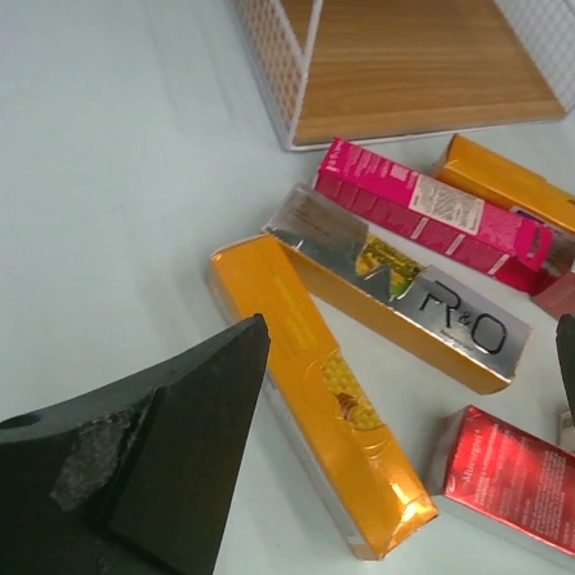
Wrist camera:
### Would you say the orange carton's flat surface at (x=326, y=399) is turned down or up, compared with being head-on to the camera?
up

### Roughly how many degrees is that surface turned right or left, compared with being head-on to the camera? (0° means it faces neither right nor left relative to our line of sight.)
10° right

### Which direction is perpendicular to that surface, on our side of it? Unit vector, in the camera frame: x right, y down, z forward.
(0.10, -0.41, -0.91)

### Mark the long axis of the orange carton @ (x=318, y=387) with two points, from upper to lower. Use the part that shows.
(x=246, y=238) and (x=397, y=546)

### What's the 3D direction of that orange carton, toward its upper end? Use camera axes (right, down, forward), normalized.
(-0.41, -0.85, 0.32)

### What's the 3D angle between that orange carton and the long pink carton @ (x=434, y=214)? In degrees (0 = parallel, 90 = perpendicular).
43°

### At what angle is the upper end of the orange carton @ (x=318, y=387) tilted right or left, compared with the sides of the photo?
26° left

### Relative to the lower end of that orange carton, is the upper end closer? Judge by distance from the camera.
nope

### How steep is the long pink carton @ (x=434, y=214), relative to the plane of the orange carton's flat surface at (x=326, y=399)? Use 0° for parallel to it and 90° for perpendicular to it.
1°

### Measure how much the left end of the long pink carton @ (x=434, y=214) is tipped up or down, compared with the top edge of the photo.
25° up

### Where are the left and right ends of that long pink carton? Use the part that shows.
(x=321, y=162) and (x=547, y=266)

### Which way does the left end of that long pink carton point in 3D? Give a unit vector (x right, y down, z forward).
(-0.92, -0.39, 0.05)

